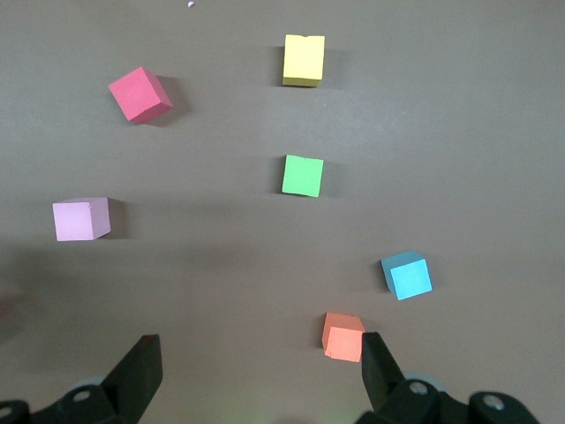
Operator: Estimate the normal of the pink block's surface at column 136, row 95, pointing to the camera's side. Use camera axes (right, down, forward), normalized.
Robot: (-0.03, 0.19, -0.98)
